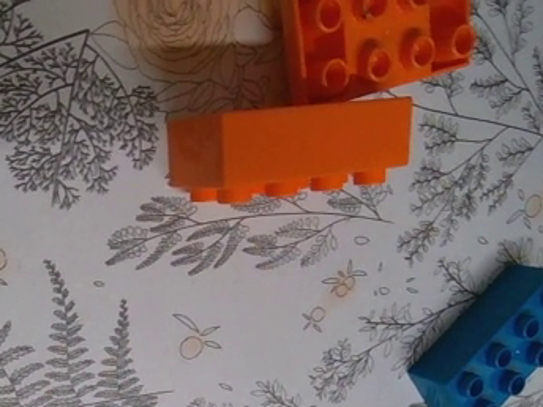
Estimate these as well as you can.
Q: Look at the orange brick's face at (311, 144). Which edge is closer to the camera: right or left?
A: Left
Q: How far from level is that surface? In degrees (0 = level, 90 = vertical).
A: 1°
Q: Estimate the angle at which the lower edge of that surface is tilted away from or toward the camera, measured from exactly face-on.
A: 0°
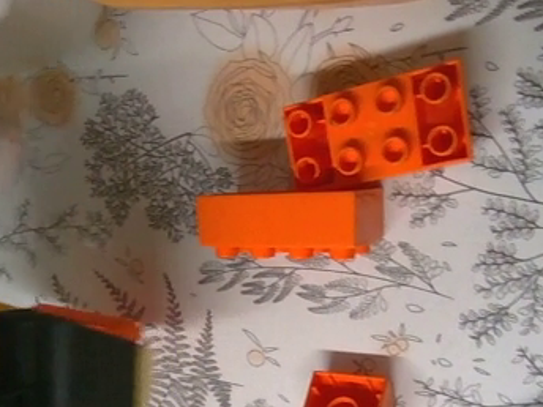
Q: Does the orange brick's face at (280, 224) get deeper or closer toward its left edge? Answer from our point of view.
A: Deeper
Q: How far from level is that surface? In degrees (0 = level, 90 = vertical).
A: 1°
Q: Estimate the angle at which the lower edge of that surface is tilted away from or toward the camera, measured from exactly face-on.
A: Away by 7°
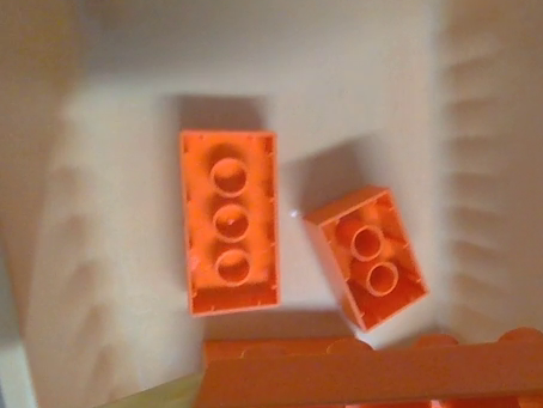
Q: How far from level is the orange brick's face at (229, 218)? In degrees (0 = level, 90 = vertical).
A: 2°
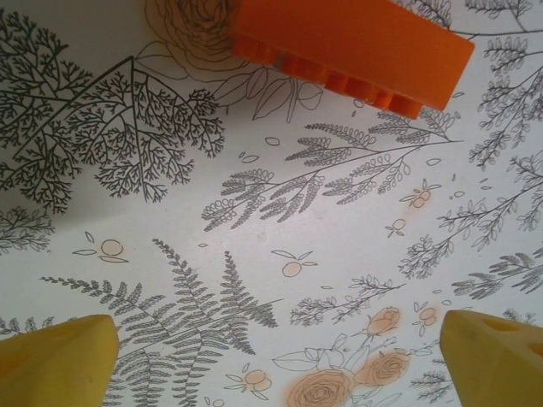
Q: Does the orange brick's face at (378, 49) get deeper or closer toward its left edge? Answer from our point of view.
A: Closer
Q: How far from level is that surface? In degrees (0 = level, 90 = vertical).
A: 2°
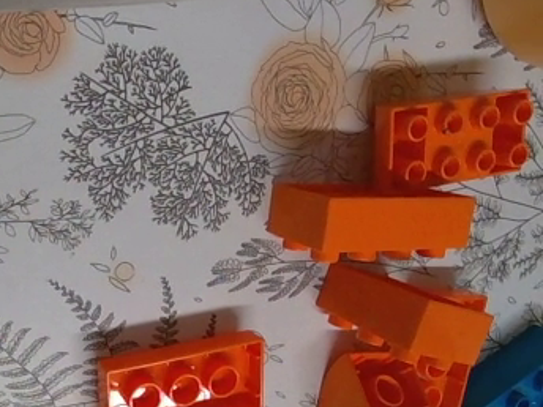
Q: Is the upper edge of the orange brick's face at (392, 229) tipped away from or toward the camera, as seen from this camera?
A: Toward
